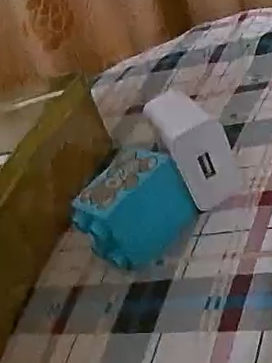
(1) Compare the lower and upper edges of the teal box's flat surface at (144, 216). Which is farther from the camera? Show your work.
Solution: Normal (right, down, forward): (0.47, 0.16, -0.87)
Result: The lower edge.
